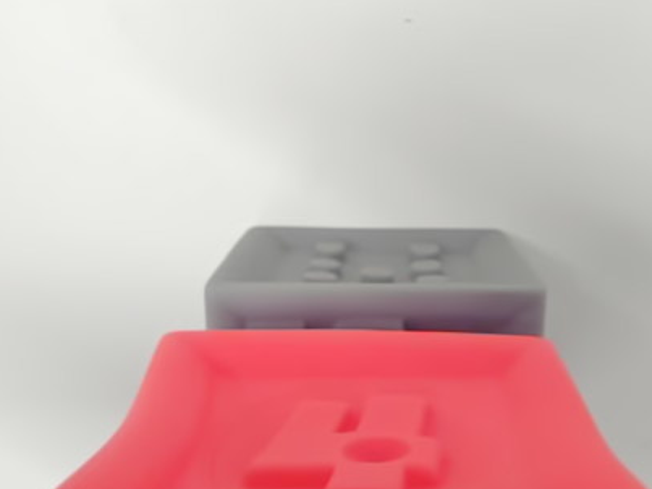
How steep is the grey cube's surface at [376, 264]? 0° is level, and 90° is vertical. 88 degrees
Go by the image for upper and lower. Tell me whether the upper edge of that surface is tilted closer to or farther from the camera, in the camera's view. Farther
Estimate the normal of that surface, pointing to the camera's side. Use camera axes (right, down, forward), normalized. x=0.02, y=-0.98, z=-0.21
